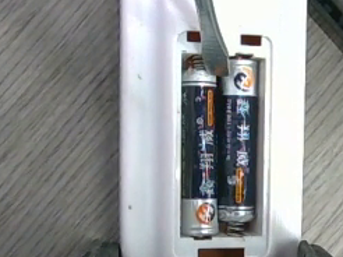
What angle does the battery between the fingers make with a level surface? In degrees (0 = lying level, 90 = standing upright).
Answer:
2°.
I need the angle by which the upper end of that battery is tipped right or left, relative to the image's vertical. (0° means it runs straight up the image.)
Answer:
Left by 1°.
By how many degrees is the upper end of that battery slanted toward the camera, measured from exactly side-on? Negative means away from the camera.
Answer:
2
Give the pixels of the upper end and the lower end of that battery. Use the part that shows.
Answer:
x=198, y=56 and x=200, y=236
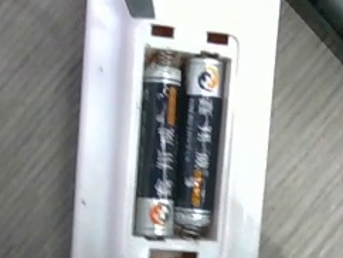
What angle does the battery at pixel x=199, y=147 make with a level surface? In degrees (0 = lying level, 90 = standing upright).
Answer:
3°.
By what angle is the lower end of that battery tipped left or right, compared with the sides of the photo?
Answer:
Left by 6°.
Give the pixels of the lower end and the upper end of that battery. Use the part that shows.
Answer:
x=190, y=236 and x=209, y=56
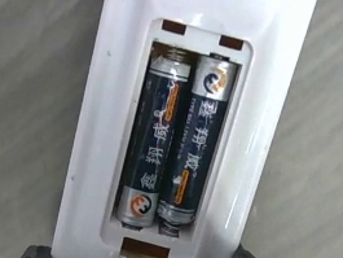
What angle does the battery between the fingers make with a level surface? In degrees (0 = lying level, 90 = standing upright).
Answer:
4°.
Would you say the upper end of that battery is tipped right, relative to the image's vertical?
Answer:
Yes.
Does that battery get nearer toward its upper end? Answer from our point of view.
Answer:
Yes.
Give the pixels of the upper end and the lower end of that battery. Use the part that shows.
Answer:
x=225, y=58 and x=168, y=235
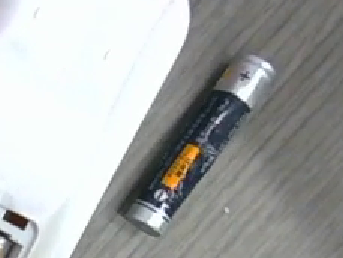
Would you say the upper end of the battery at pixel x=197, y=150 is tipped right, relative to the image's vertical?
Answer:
Yes.
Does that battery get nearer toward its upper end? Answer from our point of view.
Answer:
No.
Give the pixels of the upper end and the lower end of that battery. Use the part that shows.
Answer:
x=263, y=59 and x=140, y=228
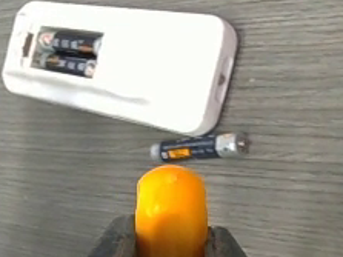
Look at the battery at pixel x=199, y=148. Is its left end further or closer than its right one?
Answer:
Further.
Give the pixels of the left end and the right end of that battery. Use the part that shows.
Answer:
x=151, y=153 and x=248, y=143
